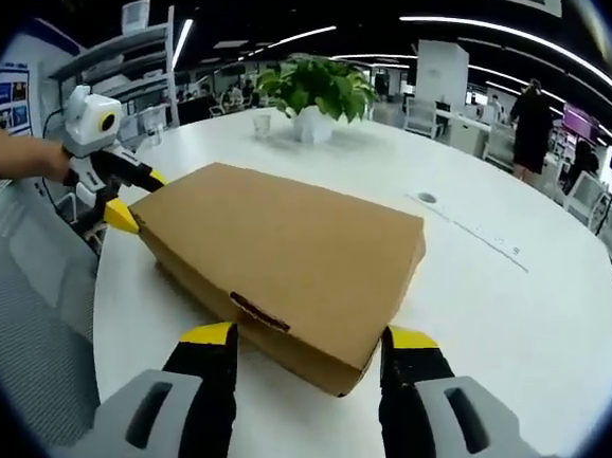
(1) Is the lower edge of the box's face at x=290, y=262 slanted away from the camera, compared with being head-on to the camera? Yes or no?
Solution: no
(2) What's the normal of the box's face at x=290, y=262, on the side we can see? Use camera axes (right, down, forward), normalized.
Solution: (-0.02, -0.82, -0.58)
